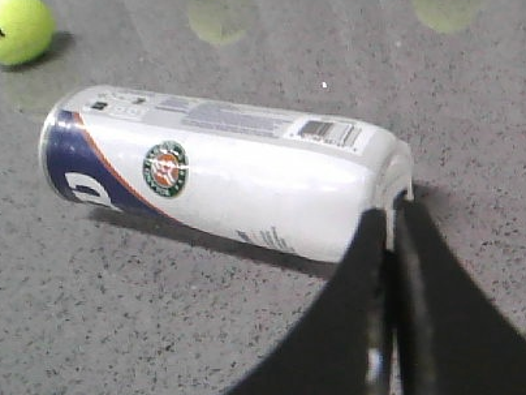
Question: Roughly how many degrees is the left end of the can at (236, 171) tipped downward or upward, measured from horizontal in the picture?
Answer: 11 deg up.

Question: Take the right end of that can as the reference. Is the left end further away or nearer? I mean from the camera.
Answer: Further away.

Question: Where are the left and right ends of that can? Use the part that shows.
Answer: (41, 132) and (409, 205)

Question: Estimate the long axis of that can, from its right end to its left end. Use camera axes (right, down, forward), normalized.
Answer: [-0.83, -0.19, 0.53]

